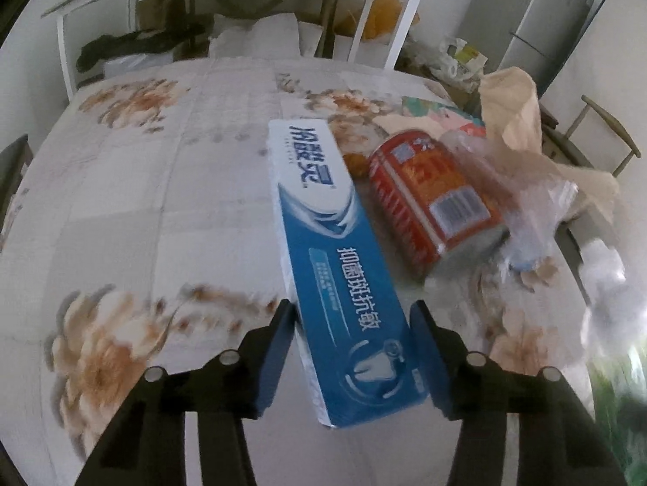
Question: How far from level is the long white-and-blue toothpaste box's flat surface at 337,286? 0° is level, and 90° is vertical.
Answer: 4 degrees

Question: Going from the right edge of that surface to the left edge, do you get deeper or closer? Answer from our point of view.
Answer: Closer

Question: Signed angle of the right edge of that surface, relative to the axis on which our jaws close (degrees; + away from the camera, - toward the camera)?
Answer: 9

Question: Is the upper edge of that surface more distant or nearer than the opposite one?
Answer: More distant

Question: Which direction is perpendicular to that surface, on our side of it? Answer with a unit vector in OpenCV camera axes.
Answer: (0.09, -0.55, -0.83)

